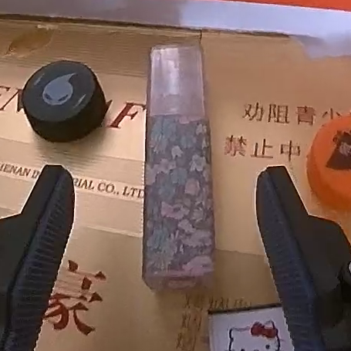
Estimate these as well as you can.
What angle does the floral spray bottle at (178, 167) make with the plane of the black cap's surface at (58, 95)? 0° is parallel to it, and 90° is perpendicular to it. 3 deg.
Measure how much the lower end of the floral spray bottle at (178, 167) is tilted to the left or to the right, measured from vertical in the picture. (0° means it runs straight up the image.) Right by 1 deg.
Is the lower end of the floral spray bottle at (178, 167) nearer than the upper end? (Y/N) Y
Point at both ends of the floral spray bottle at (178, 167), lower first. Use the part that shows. (180, 290) and (176, 44)
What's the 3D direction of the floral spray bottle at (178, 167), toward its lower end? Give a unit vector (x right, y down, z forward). (0.01, 0.91, -0.42)
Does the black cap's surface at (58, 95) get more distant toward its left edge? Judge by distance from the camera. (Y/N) Y
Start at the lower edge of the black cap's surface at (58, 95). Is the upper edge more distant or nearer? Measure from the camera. More distant.
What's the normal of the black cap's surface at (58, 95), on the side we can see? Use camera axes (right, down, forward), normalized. (-0.08, -0.37, -0.92)
